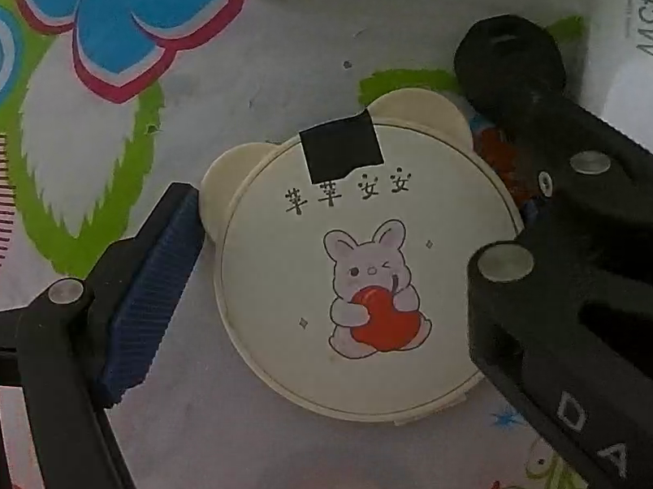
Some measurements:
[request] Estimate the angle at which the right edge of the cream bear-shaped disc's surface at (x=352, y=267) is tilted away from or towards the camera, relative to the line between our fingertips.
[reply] Towards the camera by 1°.
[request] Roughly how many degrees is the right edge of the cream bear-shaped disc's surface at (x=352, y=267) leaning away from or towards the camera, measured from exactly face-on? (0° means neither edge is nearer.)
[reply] Towards the camera by 1°.
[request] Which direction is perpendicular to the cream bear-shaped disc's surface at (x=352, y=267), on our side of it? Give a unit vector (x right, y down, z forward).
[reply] [-0.07, -0.04, -1.00]
